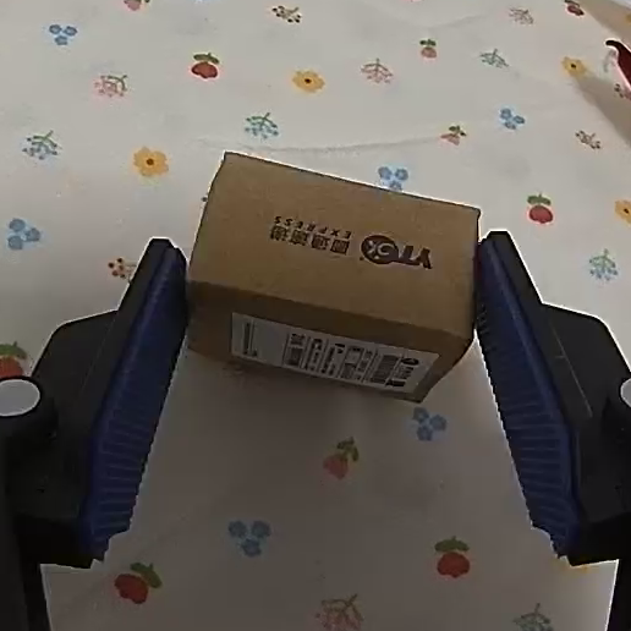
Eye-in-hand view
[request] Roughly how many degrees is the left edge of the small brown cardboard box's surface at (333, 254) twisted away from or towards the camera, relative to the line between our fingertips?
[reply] towards the camera by 5 degrees
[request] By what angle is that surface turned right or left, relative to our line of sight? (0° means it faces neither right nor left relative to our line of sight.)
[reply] right by 7 degrees
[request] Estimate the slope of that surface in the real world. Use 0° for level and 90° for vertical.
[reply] 8 degrees
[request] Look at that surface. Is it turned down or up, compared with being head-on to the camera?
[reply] up
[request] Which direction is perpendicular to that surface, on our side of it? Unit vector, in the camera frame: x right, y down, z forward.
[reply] x=0.08, y=-0.38, z=-0.92
